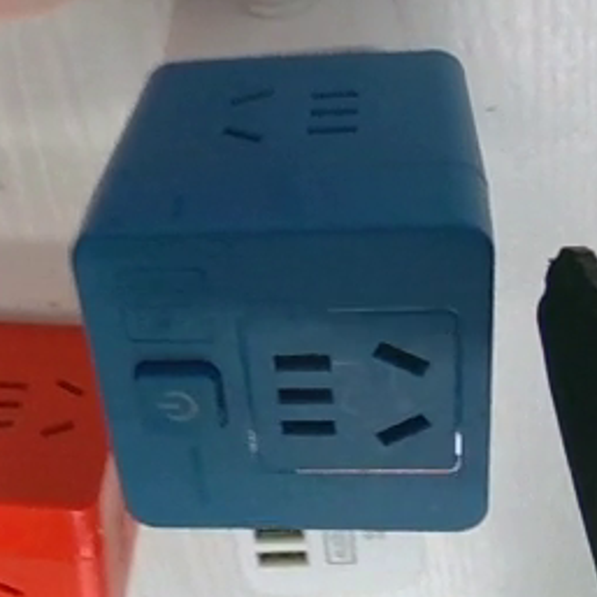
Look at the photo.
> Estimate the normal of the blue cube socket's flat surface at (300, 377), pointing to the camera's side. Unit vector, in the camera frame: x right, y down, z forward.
(-0.04, 0.57, -0.82)
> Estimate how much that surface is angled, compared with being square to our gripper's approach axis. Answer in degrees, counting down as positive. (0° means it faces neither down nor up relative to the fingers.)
-24
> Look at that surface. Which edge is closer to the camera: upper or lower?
upper
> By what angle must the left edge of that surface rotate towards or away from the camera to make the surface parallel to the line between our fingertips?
turn it towards the camera by 4°
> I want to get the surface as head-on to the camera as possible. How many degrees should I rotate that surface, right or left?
turn it right by 3°
